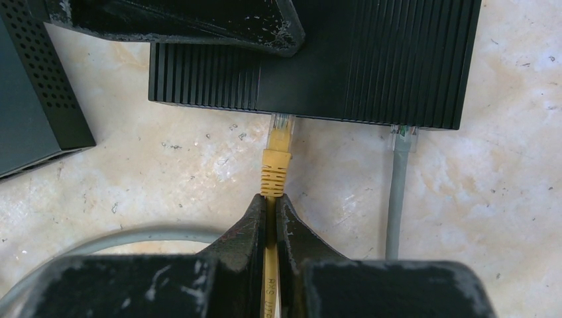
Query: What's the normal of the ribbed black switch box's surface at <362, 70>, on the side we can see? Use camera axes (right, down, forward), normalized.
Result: (-0.09, 0.13, -0.99)
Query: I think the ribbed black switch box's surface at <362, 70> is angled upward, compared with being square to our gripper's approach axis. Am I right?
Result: yes
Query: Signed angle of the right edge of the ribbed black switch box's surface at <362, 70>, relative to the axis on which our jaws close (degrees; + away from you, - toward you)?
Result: -5
